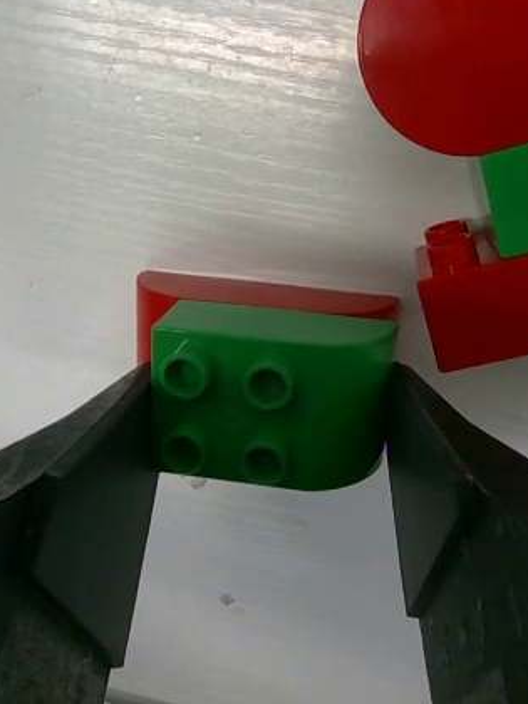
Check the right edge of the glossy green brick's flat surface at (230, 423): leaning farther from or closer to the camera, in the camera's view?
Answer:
Closer to the camera.
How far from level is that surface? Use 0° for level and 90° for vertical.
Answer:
6°.
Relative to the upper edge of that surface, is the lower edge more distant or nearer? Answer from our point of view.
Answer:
More distant.
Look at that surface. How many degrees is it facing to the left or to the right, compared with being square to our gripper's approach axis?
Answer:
To the left by 5°.
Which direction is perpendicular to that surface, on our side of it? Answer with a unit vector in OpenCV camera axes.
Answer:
(-0.13, 0.29, -0.95)
